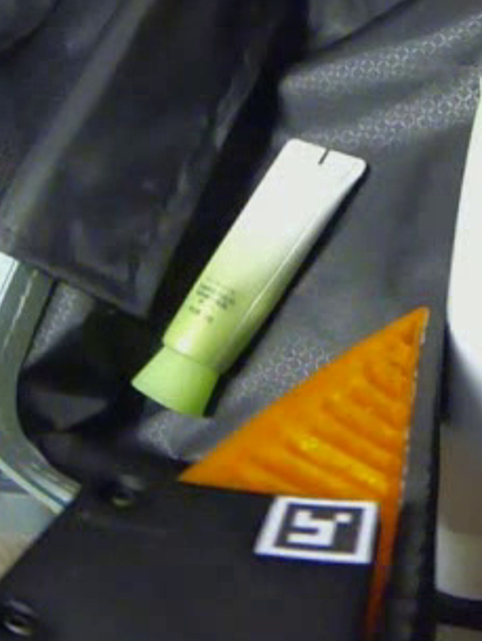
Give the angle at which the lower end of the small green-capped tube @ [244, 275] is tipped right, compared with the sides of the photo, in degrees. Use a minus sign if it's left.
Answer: -33
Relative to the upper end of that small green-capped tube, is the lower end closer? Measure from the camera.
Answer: yes
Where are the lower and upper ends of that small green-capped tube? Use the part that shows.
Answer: [163, 406] and [331, 143]
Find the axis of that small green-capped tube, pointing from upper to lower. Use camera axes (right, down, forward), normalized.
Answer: (-0.49, 0.87, -0.08)
